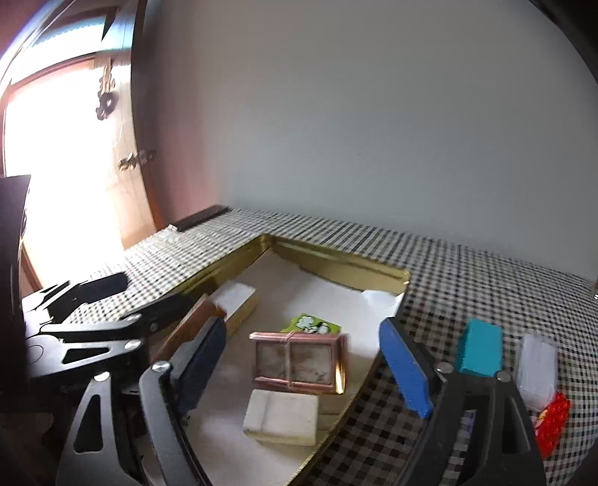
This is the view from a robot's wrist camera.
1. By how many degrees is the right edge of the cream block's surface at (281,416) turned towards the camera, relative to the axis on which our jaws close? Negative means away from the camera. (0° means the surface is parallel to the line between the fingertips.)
6
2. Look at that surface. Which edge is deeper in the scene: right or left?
left
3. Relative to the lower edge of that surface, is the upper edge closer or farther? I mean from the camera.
farther
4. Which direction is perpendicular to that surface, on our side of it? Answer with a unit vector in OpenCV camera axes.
[-0.11, -0.88, -0.46]
